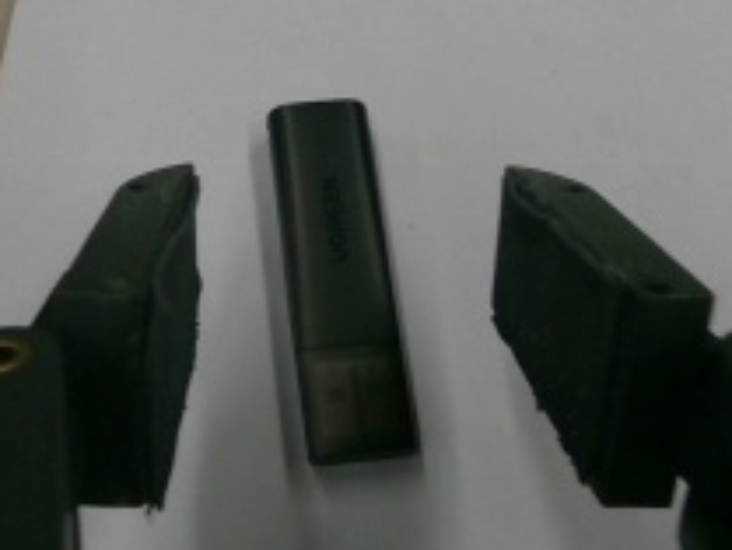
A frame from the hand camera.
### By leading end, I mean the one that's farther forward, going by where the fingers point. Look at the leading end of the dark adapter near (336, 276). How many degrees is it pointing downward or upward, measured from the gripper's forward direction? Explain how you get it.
Ends: upper (310, 102); lower (363, 460)
Axis, lower to upper (right, down, forward): [-0.15, -0.93, 0.33]
Fingers: [-0.10, -0.42, 0.90]
Result: Up by 45 deg

